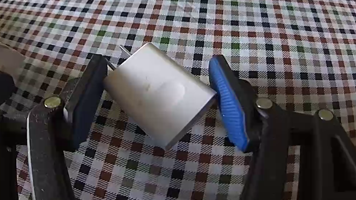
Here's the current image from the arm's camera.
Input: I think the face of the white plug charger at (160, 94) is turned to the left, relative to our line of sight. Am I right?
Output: Yes
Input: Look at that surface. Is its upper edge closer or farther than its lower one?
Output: Farther
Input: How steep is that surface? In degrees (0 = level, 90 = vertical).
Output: 5°
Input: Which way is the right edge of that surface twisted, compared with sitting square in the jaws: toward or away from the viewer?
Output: Toward the viewer
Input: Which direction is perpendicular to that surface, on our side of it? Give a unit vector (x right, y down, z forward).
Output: (-0.10, -0.30, -0.95)
